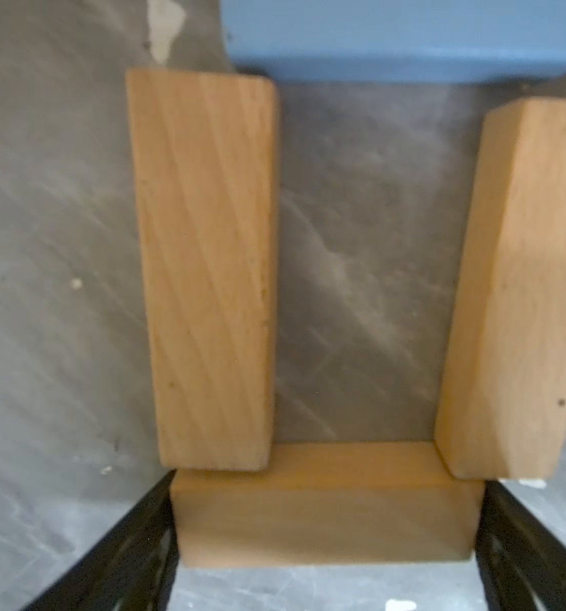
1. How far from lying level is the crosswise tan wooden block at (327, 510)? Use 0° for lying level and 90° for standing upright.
2 degrees
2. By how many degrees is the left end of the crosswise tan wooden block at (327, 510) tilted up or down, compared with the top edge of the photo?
Down by 4 degrees
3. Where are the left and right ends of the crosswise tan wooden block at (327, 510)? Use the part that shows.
(165, 522) and (486, 498)
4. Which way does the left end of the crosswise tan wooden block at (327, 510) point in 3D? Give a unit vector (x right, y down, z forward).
x=-1.00, y=0.05, z=0.08
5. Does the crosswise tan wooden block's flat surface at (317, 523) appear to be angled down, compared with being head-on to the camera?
Yep
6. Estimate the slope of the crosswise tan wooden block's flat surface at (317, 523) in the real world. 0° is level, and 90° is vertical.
2 degrees
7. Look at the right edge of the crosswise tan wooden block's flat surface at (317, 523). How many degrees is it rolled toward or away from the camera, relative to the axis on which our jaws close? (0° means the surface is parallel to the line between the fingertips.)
Away from the camera by 1 degree
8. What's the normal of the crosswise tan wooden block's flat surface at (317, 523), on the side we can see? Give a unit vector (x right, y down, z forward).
x=-0.08, y=0.29, z=-0.95
